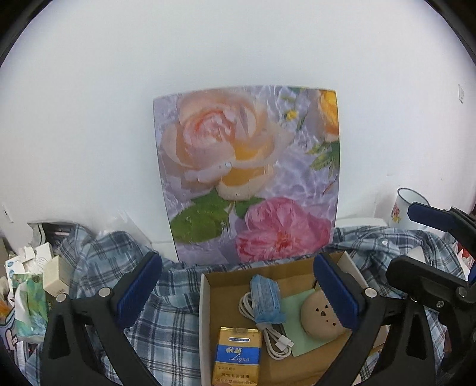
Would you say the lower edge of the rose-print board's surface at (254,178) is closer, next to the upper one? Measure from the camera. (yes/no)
no

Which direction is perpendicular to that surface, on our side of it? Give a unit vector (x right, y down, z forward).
[0.04, 0.25, -0.97]

